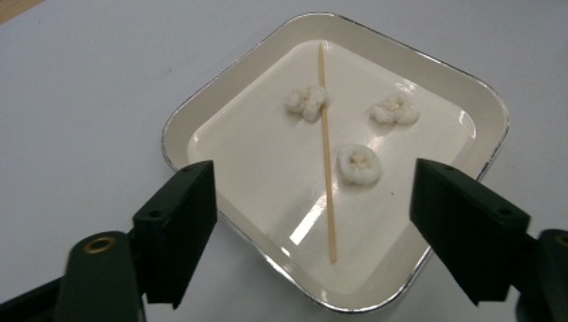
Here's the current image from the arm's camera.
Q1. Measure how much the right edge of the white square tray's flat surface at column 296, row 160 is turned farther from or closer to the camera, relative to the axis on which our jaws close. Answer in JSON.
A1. {"direction": "closer", "degrees": 5}

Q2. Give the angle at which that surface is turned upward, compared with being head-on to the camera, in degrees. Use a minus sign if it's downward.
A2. 29

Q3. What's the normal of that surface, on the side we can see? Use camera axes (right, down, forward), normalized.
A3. x=-0.09, y=-0.48, z=-0.87

